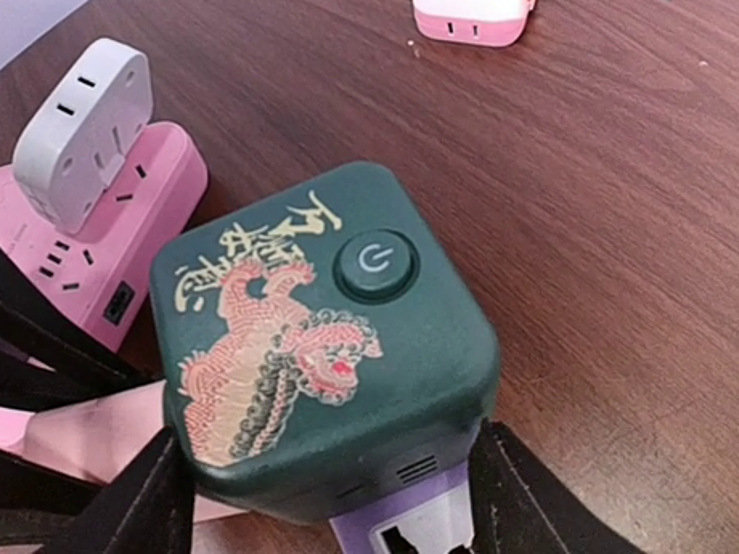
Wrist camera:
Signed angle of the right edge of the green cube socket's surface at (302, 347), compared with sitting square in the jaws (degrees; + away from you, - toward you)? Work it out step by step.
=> Normal (right, down, forward): [-0.14, -0.48, -0.87]
Line between the fingertips: [1.00, -0.03, 0.06]
Result: -11
